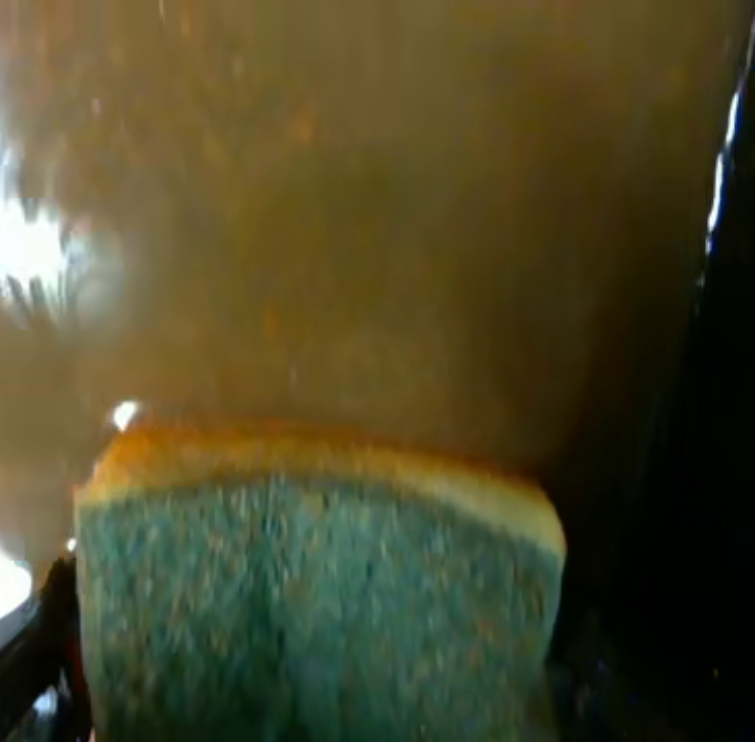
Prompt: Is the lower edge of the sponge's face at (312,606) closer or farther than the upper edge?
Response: Farther

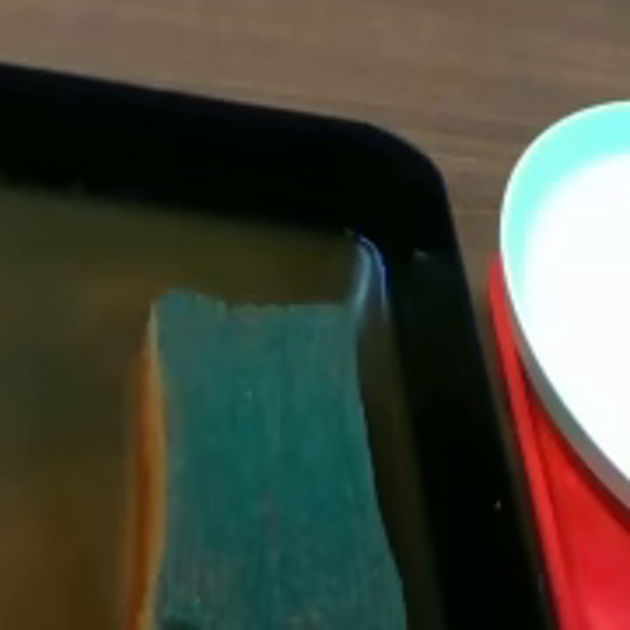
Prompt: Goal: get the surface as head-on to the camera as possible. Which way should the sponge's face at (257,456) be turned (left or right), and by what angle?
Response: Turn it left by 12°

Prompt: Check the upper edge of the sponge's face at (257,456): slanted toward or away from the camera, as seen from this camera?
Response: Away from the camera

